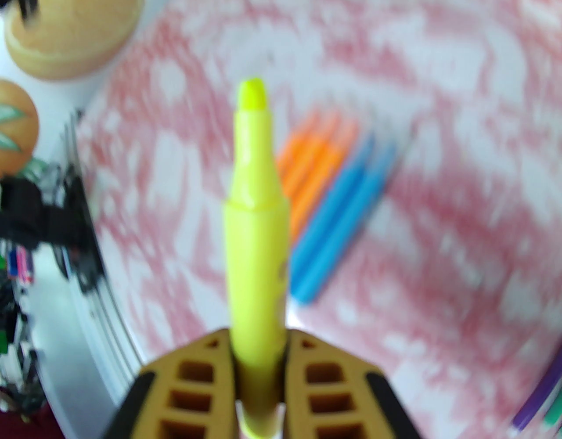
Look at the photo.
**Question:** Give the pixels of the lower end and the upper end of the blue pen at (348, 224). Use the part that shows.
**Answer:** (297, 301) and (393, 144)

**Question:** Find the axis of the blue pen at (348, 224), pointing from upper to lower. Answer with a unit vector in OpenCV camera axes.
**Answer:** (-0.52, 0.85, 0.10)

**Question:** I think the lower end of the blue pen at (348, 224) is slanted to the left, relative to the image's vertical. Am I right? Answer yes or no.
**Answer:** yes

